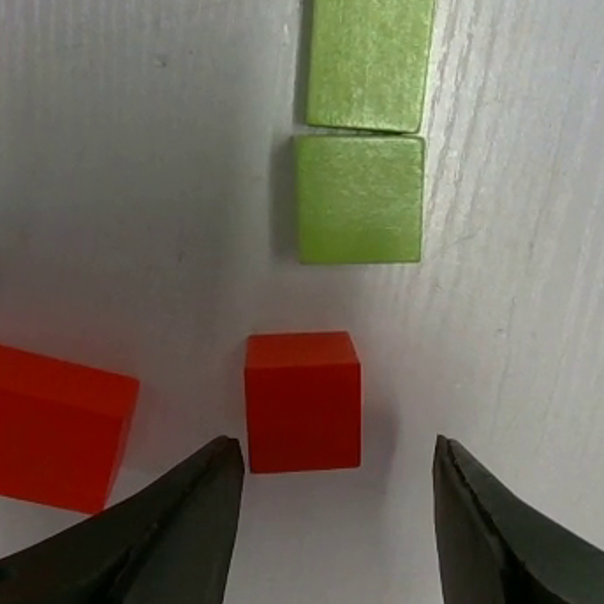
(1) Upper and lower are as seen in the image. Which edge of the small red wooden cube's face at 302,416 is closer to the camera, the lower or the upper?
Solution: the upper edge
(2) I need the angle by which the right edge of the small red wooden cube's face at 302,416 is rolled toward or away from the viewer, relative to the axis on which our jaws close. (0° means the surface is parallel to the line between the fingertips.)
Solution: 8 degrees away from the viewer
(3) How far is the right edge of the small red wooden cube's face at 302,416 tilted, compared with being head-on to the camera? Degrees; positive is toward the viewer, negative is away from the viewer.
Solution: -4
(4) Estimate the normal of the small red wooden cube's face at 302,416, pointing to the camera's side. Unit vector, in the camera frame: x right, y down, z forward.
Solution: (0.06, 0.20, -0.98)
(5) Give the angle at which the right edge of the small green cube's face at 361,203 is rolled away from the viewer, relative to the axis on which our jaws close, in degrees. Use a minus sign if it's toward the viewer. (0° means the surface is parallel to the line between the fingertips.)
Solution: 7
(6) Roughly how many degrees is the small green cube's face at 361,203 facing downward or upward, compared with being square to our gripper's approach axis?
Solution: 33 degrees upward
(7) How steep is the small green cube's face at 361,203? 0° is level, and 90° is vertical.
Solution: 2 degrees
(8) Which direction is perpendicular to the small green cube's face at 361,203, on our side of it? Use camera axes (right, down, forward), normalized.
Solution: (0.03, 0.20, -0.98)
